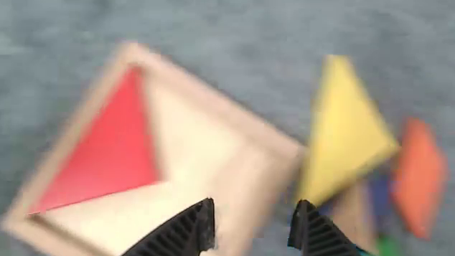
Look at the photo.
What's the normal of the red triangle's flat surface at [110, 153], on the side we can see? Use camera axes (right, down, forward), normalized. x=0.08, y=-0.13, z=-0.99
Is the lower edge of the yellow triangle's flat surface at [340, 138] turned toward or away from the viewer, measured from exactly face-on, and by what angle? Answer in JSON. {"direction": "toward", "degrees": 9}
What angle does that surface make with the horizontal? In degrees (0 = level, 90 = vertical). 5 degrees
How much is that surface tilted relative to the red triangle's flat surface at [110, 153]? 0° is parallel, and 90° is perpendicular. 6 degrees
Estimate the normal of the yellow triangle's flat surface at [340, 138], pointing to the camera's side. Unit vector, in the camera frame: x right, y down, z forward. x=0.00, y=-0.17, z=-0.98
